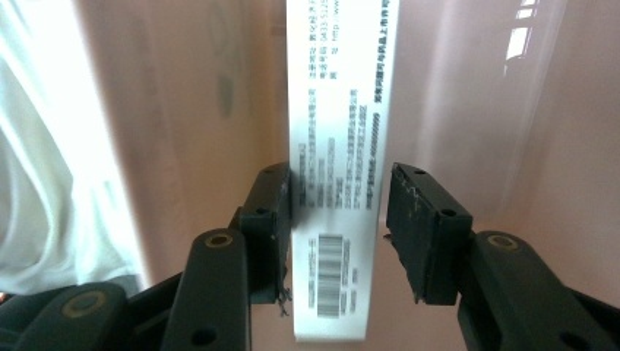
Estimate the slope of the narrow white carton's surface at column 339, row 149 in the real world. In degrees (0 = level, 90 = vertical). 11°
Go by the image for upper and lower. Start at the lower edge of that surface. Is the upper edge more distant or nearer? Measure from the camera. nearer
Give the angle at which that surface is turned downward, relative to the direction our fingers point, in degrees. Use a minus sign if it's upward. 0
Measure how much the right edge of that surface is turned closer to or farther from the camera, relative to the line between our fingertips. 4° closer to the camera
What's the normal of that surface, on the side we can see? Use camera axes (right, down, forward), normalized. (-0.06, 0.31, -0.95)
